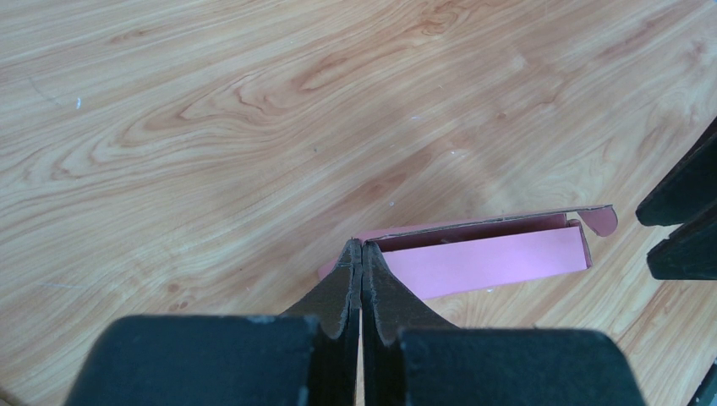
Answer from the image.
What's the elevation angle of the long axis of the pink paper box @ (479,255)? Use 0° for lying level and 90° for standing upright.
0°
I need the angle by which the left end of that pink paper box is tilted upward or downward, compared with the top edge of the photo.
Downward by 7°
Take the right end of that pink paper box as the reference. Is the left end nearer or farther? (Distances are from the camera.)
Nearer
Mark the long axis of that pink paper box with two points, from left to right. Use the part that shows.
(360,268) and (622,238)
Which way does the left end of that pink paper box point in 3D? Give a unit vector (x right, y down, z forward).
(-0.96, 0.06, -0.27)
